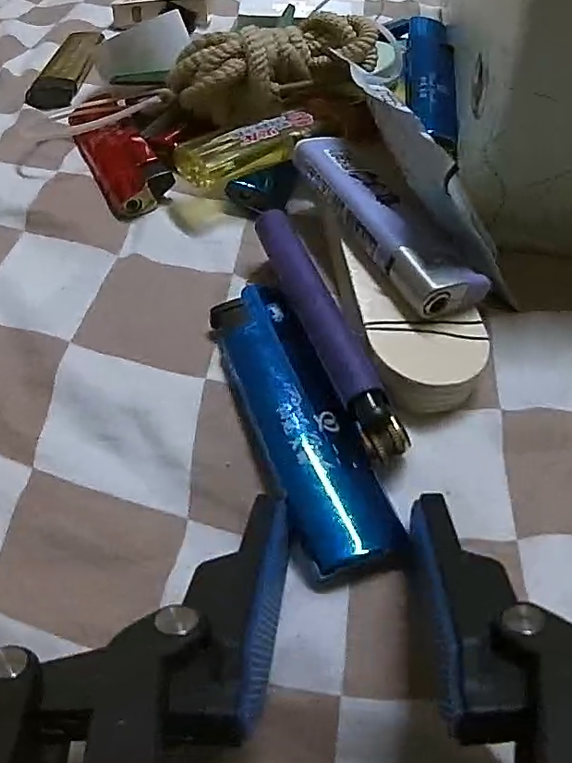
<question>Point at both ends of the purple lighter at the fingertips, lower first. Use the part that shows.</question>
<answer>(x=396, y=457) and (x=264, y=210)</answer>
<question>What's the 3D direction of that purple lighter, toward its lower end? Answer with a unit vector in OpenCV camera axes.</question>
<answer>[0.36, 0.79, -0.50]</answer>
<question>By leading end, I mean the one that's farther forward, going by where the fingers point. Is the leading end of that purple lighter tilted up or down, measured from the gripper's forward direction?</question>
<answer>Up.</answer>
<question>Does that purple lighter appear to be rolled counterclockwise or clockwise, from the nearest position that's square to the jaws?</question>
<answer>Counterclockwise.</answer>
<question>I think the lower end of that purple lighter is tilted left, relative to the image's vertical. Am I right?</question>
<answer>No.</answer>
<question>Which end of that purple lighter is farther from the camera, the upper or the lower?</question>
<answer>Upper.</answer>
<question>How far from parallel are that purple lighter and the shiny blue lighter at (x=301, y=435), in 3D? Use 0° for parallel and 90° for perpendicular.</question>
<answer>1 deg.</answer>
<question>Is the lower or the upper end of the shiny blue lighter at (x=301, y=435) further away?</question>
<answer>Upper.</answer>
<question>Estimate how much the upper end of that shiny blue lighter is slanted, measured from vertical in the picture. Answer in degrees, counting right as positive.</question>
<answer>-24</answer>
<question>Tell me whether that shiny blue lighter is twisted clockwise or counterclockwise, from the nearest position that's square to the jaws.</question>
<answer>Counterclockwise.</answer>
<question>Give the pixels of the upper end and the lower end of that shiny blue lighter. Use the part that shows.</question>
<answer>(x=237, y=288) and (x=368, y=579)</answer>
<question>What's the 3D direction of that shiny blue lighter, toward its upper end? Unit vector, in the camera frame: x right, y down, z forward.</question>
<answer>[-0.35, -0.78, 0.52]</answer>
